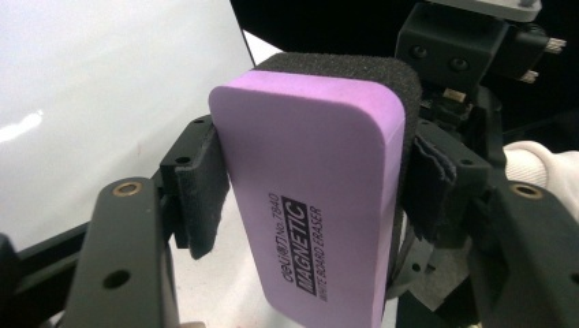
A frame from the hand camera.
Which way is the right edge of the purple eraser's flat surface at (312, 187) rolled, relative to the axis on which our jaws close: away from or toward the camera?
toward
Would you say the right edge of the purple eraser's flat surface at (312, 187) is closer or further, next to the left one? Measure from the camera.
closer
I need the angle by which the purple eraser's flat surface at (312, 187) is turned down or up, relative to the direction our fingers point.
down by 15 degrees
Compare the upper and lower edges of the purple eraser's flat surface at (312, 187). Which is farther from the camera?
lower
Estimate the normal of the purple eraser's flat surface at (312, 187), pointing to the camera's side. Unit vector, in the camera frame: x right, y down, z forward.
x=-0.50, y=0.46, z=-0.73
